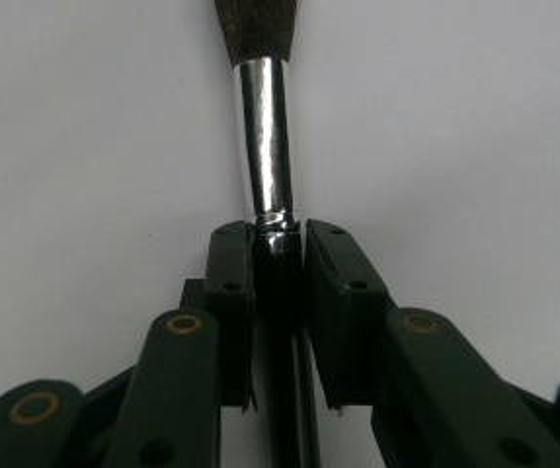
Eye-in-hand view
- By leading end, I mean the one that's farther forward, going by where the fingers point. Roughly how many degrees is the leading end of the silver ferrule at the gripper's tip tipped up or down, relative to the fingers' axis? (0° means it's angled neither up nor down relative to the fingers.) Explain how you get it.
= Ends: upper [256, 58]; lower [274, 252]
Axis, lower to upper (right, down, forward): [-0.09, -0.99, -0.05]
Fingers: [-0.10, -0.30, 0.95]
Result: 75 deg up
